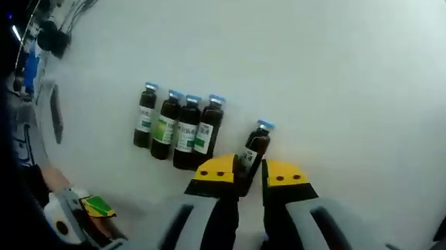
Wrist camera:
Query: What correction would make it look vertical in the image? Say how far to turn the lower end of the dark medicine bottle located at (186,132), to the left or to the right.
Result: turn it 10 degrees to the right
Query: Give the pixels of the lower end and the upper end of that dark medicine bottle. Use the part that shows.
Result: (181,169) and (194,96)
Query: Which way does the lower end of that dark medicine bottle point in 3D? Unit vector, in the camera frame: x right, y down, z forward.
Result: [-0.19, 0.98, 0.02]
